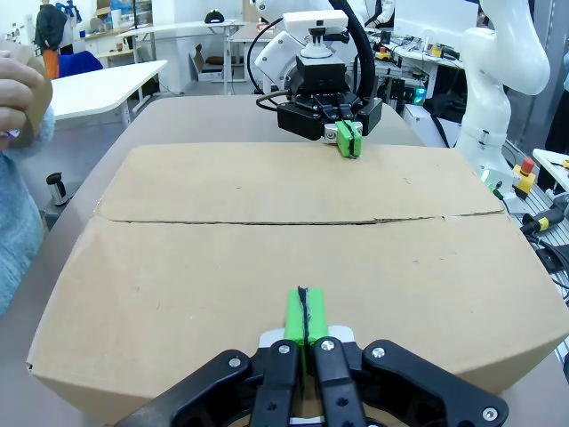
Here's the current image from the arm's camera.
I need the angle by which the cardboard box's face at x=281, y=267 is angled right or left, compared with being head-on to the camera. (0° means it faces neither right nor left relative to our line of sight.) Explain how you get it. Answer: Normal (right, down, forward): (0.03, -0.80, -0.59)
Result: right by 2°
